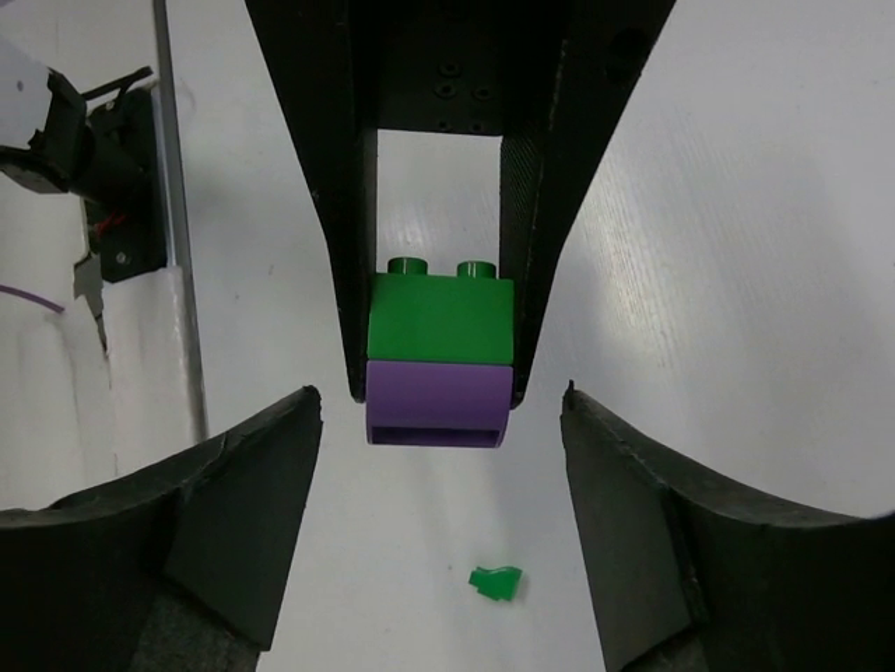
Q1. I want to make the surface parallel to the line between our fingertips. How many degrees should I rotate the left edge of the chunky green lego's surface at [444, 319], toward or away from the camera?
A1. turn it 7° away from the camera

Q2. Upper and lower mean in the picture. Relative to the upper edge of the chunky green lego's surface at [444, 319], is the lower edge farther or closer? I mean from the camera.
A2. closer

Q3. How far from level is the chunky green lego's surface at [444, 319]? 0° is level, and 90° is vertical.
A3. 23°

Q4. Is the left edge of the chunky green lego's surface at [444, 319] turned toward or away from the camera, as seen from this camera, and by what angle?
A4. 5° toward the camera

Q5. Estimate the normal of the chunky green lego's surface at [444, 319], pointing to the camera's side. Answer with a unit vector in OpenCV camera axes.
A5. [0.08, -0.14, -0.99]

